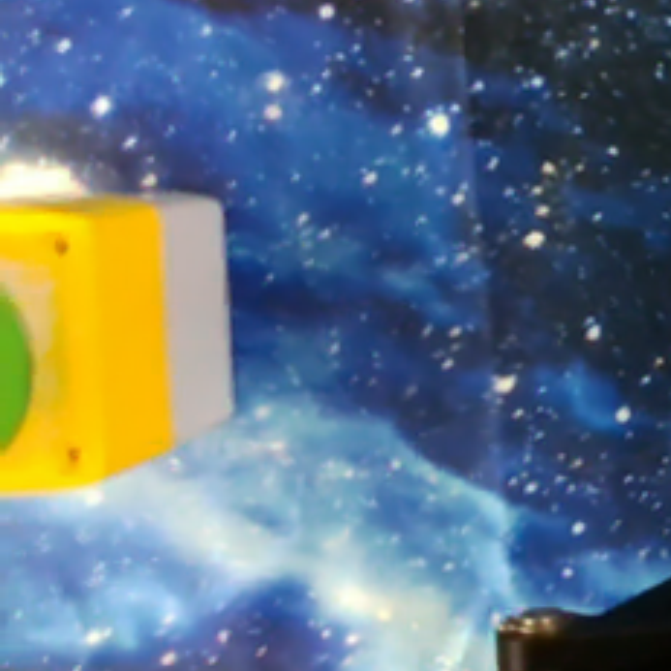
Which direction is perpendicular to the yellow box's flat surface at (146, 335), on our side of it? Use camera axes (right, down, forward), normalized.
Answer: [0.90, 0.01, -0.43]
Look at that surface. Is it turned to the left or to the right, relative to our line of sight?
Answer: right
